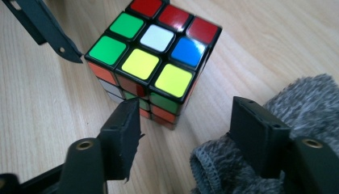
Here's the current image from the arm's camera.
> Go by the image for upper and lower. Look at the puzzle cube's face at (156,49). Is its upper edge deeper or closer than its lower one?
Deeper
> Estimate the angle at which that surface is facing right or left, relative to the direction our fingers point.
4 degrees right
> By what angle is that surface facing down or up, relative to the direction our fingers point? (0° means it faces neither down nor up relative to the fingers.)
40 degrees up
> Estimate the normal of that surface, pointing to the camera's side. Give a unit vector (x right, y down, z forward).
(0.05, -0.38, -0.92)
